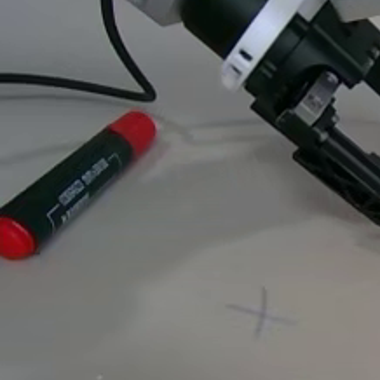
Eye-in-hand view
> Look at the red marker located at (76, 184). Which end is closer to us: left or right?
the left end
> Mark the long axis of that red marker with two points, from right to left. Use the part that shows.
(146, 114) and (3, 257)
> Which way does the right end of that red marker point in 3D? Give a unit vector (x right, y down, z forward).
[0.36, -0.50, 0.78]
